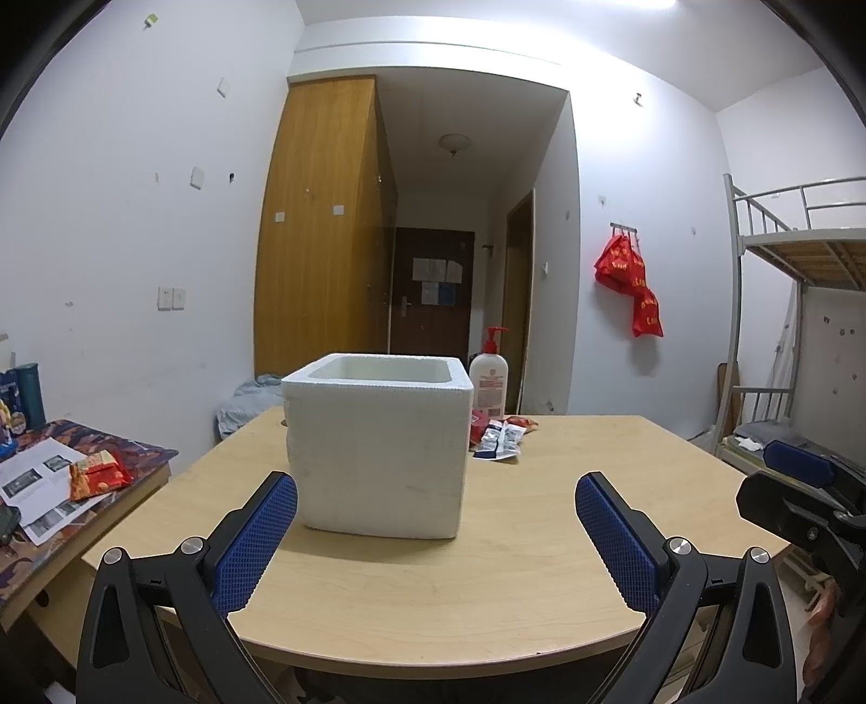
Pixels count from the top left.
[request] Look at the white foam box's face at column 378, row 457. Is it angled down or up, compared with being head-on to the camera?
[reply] down
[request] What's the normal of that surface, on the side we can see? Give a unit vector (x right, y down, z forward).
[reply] [0.01, 0.13, -0.99]
